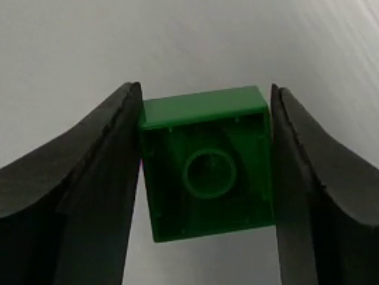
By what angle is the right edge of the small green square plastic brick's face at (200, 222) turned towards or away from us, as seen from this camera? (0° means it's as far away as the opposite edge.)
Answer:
away by 4 deg
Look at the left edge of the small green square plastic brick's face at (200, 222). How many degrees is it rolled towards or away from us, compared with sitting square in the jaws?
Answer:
towards by 7 deg
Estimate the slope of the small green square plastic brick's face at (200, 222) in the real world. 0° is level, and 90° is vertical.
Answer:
18 deg
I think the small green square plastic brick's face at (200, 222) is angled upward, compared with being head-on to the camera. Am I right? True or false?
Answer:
false
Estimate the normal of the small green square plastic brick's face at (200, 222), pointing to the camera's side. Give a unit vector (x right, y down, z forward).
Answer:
(0.05, 0.30, -0.95)
